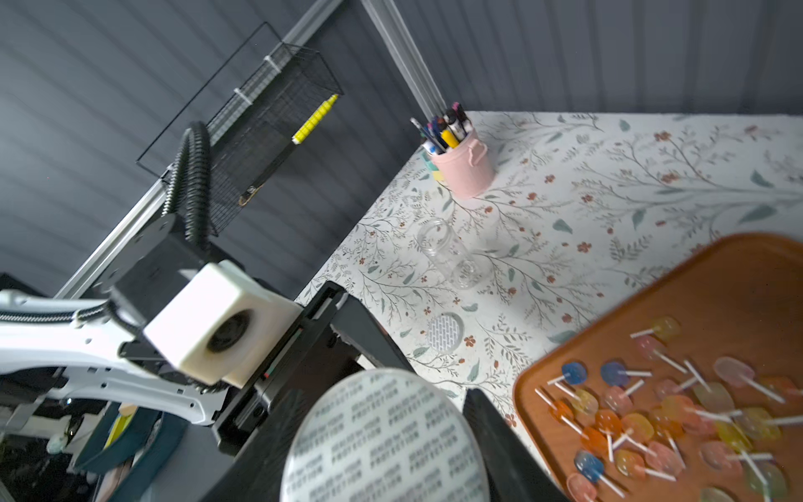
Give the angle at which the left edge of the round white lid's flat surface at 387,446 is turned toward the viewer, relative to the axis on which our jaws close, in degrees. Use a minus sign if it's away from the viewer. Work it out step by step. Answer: Normal (right, down, forward): [0.00, -0.70, -0.71]
Line between the fingertips: [1.00, 0.01, 0.04]
Result: -2
